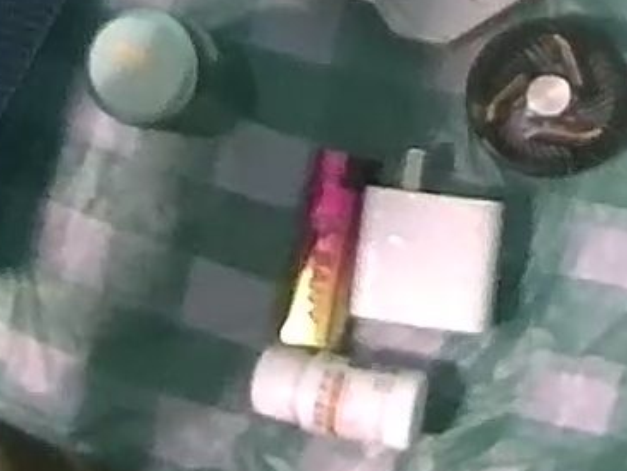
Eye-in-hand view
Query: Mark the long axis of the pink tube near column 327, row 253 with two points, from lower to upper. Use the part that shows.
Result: column 311, row 351 and column 344, row 154
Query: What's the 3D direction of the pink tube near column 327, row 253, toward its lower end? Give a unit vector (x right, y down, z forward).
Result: x=-0.18, y=0.98, z=0.10
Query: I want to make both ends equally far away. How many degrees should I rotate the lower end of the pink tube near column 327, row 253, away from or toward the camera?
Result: turn it 7 degrees toward the camera
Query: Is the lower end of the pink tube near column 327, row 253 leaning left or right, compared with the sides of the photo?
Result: left
